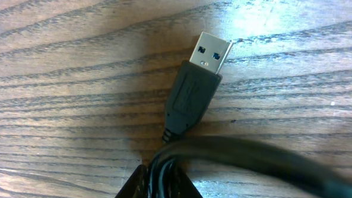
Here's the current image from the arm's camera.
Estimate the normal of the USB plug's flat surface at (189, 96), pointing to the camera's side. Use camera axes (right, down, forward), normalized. (-0.17, 0.20, -0.97)
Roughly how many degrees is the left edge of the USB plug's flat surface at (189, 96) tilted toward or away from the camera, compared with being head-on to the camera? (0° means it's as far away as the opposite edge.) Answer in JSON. {"direction": "away", "degrees": 6}
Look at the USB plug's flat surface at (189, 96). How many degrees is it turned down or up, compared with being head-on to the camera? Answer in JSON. {"direction": "down", "degrees": 11}
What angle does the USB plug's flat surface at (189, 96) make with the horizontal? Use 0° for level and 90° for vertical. 7°
